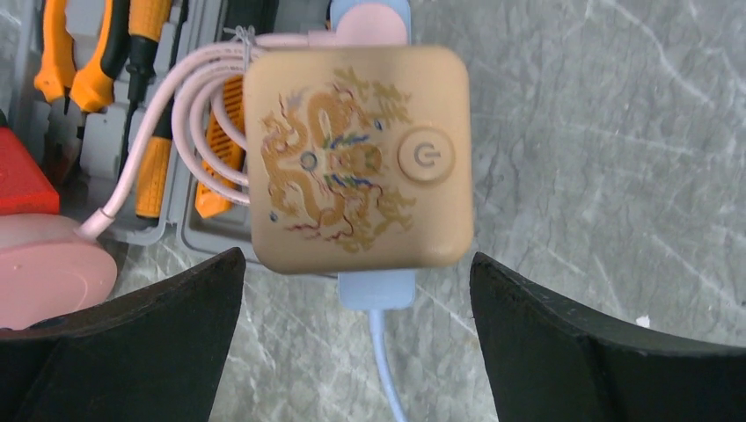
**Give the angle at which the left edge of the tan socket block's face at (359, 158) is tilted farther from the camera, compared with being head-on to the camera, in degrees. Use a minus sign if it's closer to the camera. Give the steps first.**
Normal (right, down, forward): x=0.03, y=0.12, z=-0.99
Result: 0

